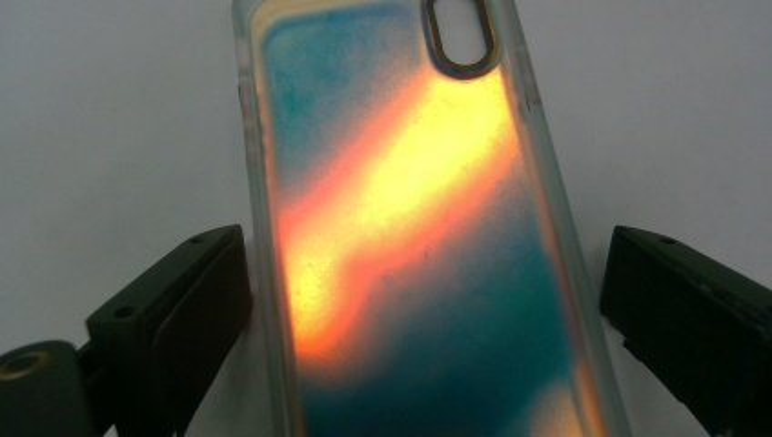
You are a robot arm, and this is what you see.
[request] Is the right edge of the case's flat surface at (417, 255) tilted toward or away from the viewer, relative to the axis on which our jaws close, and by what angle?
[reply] Toward by 2°
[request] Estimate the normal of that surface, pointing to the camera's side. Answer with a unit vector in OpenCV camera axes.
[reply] x=-0.03, y=-0.17, z=-0.98
